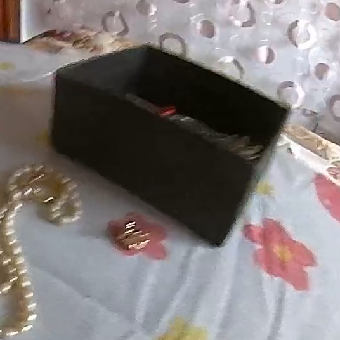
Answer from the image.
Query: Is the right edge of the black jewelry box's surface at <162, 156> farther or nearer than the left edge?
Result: Nearer.
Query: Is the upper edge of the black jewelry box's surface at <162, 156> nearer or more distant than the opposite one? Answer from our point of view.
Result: Nearer.
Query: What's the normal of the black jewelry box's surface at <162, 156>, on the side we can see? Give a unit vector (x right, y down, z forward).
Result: (-0.43, 0.37, -0.82)
